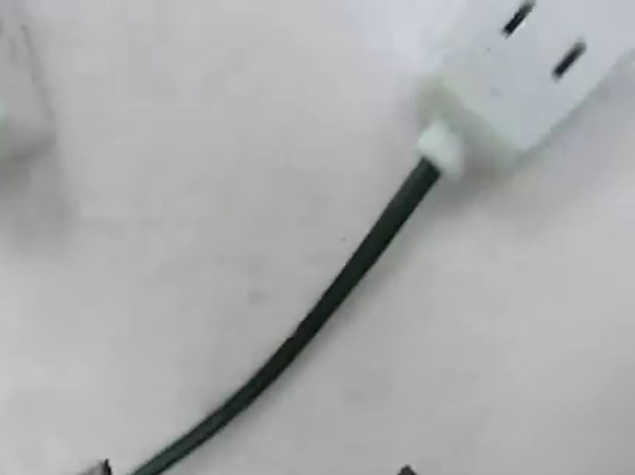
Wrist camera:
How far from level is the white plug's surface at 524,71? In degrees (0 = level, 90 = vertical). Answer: 2 degrees.
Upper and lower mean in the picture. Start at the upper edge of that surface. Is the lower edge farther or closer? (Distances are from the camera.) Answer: Closer.
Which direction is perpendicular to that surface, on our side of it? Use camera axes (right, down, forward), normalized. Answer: x=0.00, y=-0.08, z=-1.00
